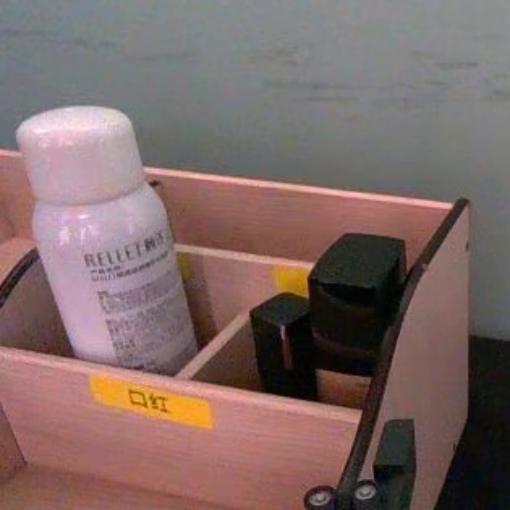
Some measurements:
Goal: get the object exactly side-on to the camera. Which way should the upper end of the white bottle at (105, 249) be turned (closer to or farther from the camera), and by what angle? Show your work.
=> Ends: upper (61, 108); lower (147, 382)
Axis, lower to upper (right, down, forward): (-0.18, -0.91, -0.37)
Result: turn it farther from the camera by 20°
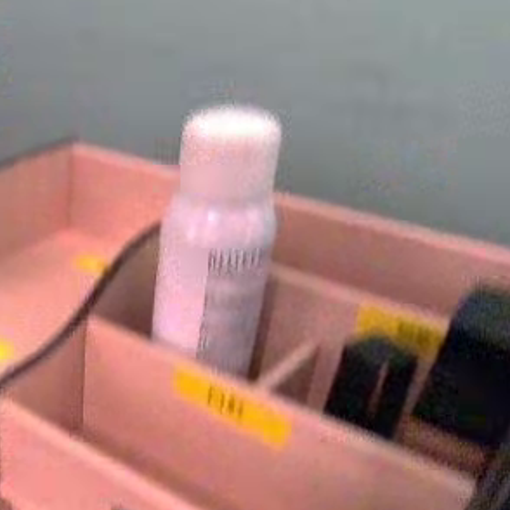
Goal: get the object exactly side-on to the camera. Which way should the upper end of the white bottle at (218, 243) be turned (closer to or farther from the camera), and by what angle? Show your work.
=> Ends: upper (241, 107); lower (197, 369)
Axis, lower to upper (right, down, forward): (0.15, -0.94, -0.30)
Result: turn it farther from the camera by 17°
